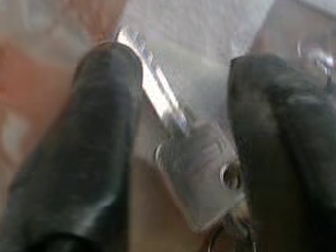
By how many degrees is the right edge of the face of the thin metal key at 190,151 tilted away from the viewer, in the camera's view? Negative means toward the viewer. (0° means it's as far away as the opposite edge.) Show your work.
Normal (right, down, forward): [-0.17, 0.25, -0.95]
Result: -7
